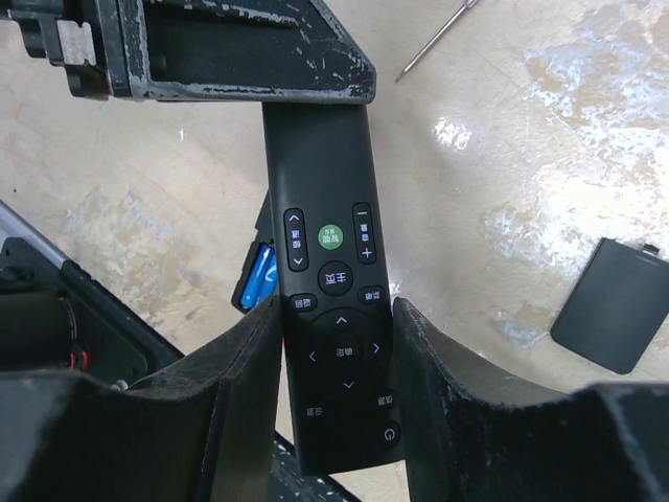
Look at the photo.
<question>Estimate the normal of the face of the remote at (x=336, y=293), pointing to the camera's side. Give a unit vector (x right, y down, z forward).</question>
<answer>(0.08, -0.09, -0.99)</answer>
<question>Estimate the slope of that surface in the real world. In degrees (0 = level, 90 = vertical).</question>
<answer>29 degrees.</answer>
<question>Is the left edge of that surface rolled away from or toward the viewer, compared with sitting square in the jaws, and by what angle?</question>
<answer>6 degrees toward.</answer>
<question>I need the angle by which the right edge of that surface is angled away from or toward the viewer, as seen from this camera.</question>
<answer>5 degrees away.</answer>
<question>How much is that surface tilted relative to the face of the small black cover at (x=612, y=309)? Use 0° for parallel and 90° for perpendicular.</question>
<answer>31 degrees.</answer>
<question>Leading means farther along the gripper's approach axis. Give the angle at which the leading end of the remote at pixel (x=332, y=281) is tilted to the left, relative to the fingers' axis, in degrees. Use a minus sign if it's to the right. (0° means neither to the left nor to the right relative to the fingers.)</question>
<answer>8</answer>
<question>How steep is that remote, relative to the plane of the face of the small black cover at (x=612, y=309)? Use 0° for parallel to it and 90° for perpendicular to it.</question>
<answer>2 degrees.</answer>
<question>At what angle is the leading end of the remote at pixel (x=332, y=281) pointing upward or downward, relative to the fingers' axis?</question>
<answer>36 degrees up.</answer>
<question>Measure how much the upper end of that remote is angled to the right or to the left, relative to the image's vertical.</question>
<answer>6 degrees left.</answer>
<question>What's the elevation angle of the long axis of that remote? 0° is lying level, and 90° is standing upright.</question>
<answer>3 degrees.</answer>
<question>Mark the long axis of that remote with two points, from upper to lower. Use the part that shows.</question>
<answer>(x=312, y=99) and (x=352, y=471)</answer>
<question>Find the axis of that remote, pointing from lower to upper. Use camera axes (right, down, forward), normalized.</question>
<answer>(-0.11, -0.99, 0.08)</answer>
